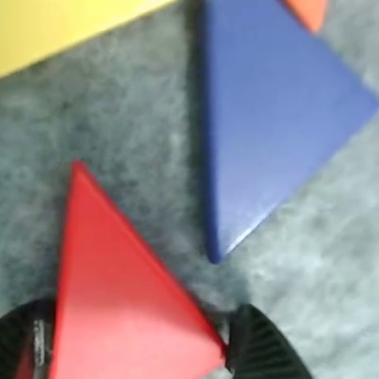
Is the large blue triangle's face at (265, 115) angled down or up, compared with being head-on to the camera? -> down
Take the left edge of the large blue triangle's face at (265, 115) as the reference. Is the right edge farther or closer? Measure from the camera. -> farther
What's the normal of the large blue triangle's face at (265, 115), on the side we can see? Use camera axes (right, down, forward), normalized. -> (0.16, 0.31, -0.94)
